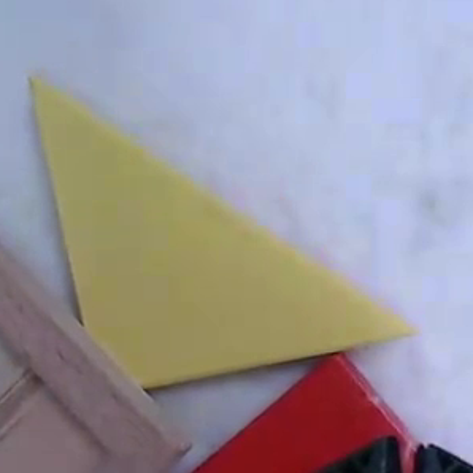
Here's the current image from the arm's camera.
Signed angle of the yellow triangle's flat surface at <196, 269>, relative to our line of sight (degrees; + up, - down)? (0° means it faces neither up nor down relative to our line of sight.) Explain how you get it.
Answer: Normal (right, down, forward): (-0.32, -0.12, -0.94)
Result: 5
